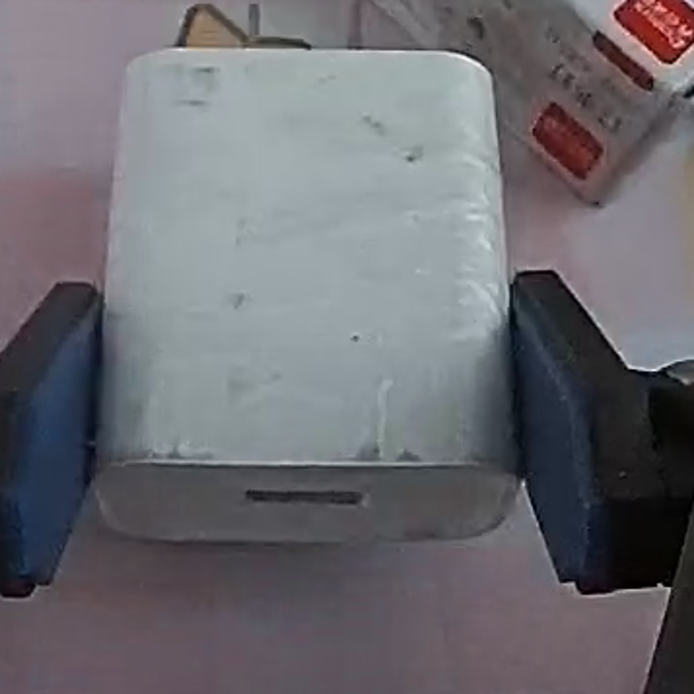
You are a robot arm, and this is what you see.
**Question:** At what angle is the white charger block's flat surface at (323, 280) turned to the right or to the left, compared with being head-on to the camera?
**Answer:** to the right by 2°

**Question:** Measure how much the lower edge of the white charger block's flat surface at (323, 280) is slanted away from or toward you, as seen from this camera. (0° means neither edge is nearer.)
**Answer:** toward me by 29°

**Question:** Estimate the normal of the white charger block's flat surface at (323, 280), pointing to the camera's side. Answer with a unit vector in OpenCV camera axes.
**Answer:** x=0.05, y=-0.44, z=-0.90

